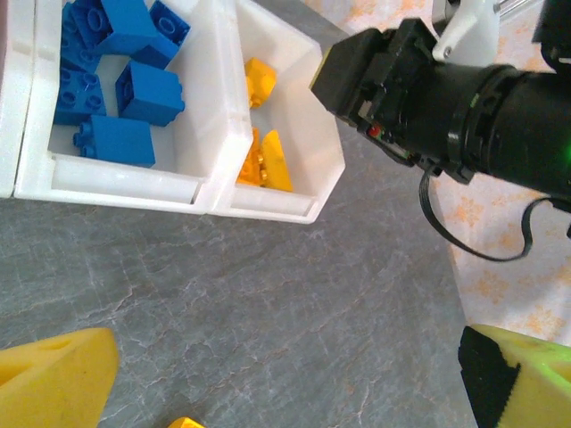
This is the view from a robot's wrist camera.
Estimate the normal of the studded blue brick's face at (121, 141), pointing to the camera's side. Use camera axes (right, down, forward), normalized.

[0.68, -0.28, -0.68]

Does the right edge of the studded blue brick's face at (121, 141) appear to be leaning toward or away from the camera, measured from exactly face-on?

Away

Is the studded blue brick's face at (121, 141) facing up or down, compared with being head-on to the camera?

Up

